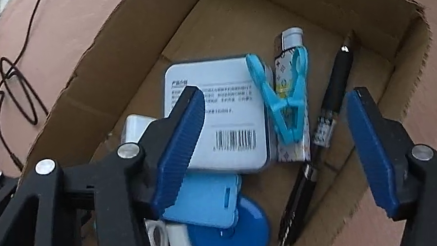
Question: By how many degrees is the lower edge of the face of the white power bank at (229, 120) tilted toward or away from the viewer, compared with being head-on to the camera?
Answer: Toward the viewer by 4°

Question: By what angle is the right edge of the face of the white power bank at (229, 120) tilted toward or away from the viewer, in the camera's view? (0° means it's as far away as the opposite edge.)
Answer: Toward the viewer by 20°

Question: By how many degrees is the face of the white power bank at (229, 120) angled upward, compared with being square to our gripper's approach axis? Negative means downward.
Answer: 38

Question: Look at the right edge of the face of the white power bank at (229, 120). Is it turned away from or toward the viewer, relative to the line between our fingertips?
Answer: Toward the viewer

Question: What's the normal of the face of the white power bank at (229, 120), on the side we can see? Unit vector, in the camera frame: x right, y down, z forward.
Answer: x=-0.38, y=-0.05, z=-0.92

